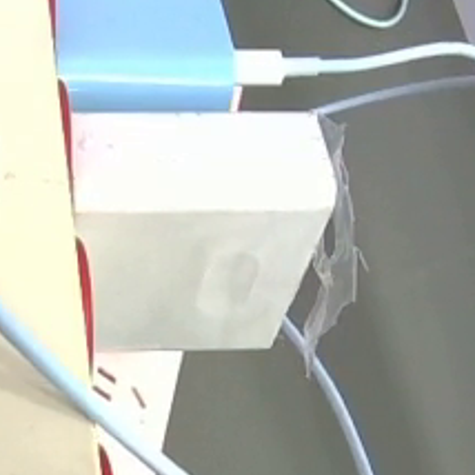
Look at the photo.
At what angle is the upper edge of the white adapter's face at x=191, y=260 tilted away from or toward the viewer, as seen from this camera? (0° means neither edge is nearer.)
47° toward

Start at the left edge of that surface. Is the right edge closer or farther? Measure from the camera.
farther

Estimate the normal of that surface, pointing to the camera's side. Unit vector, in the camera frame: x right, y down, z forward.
[0.20, 0.71, -0.68]

